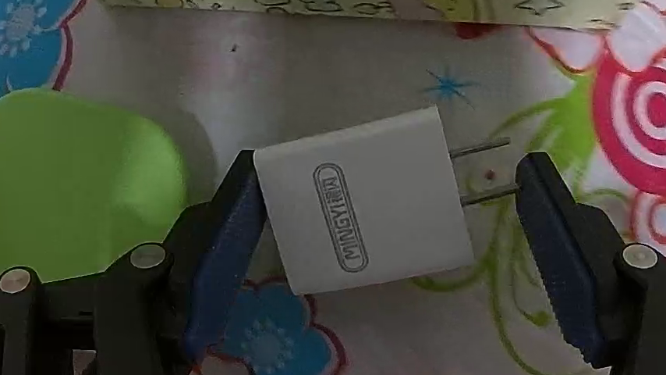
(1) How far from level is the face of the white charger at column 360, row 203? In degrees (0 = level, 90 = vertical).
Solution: 14°
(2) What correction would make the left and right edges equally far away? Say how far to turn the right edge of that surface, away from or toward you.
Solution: turn it away from me by 6°
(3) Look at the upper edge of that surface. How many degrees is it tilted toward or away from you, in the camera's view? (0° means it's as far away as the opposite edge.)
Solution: toward me by 7°
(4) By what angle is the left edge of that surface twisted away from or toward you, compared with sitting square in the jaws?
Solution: away from me by 3°
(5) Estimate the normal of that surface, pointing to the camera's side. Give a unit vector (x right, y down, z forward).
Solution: [-0.17, 0.09, -0.98]
